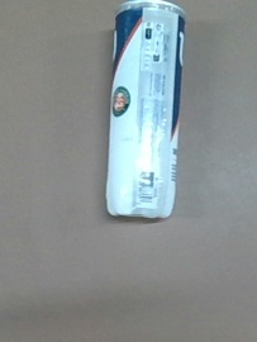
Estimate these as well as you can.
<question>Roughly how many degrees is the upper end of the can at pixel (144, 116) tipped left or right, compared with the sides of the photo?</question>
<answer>4 deg right</answer>
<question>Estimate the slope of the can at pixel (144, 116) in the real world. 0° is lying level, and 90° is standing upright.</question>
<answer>2 deg</answer>
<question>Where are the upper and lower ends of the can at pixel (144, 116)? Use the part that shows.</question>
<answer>(151, 0) and (138, 217)</answer>
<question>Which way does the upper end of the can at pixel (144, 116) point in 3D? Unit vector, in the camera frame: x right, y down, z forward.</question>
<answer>(0.06, -1.00, 0.07)</answer>
